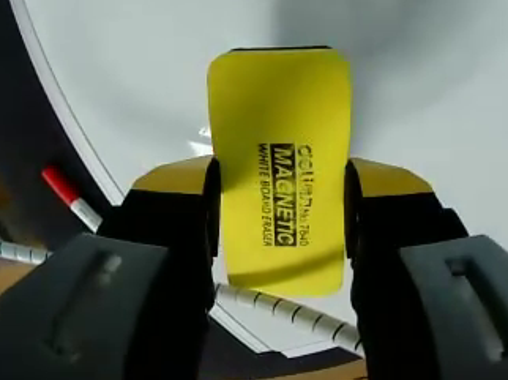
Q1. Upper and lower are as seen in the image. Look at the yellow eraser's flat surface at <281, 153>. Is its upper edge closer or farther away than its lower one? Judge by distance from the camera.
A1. Closer.

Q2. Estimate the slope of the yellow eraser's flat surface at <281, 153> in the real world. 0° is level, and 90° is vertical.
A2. 3 degrees.

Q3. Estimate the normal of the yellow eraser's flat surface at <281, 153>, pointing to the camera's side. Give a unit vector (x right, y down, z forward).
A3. [-0.15, 0.45, -0.88]

